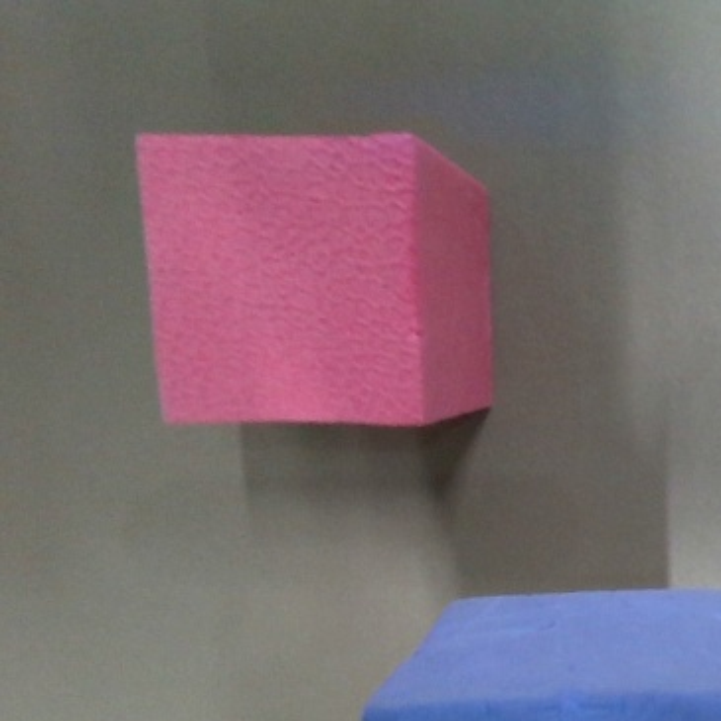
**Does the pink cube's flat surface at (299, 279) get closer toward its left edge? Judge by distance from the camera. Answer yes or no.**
No

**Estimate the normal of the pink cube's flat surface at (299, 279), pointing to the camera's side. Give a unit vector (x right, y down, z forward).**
[-0.40, 0.01, -0.92]

